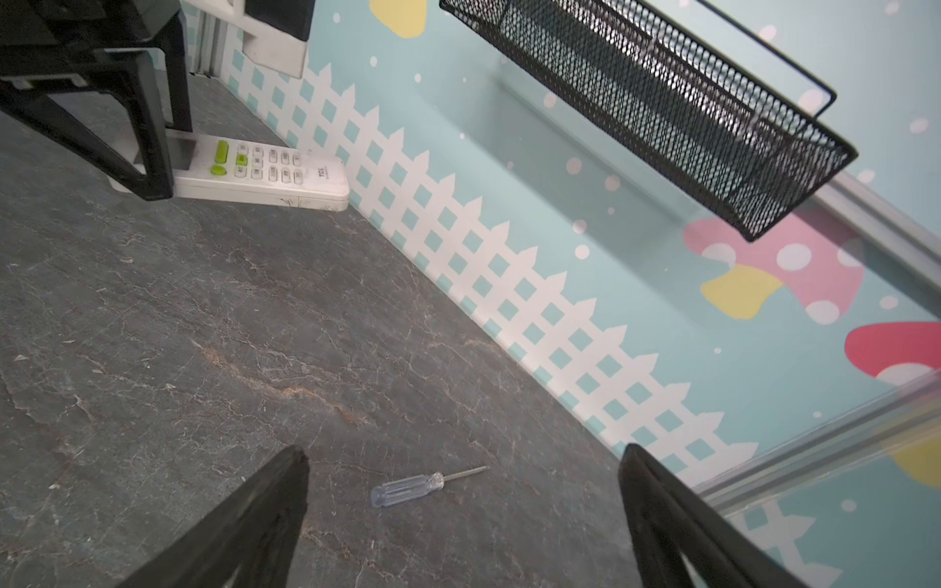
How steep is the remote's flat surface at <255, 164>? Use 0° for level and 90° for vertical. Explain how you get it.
Normal (right, down, forward): x=0.39, y=-0.62, z=-0.68
Up: x=0.54, y=-0.67, z=-0.51
Result: 13°
